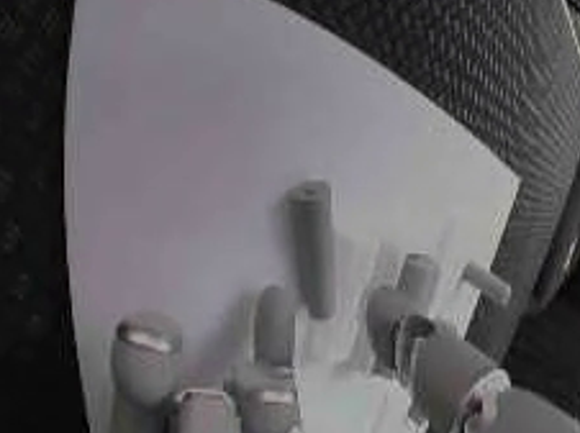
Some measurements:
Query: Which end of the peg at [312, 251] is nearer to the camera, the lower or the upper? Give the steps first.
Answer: Ends: upper [304, 181]; lower [320, 319]
Axis, lower to upper (right, down, forward): x=-0.16, y=-0.88, z=-0.45
Result: The upper end.
